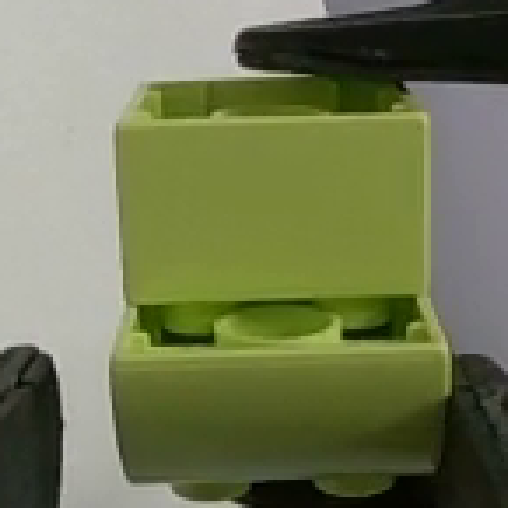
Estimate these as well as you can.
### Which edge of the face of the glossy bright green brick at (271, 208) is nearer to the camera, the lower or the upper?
the upper edge

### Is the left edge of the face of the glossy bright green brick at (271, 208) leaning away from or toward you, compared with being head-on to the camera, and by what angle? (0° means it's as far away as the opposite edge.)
toward me by 1°

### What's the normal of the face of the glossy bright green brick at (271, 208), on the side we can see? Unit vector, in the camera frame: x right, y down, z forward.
x=0.01, y=0.20, z=-0.98

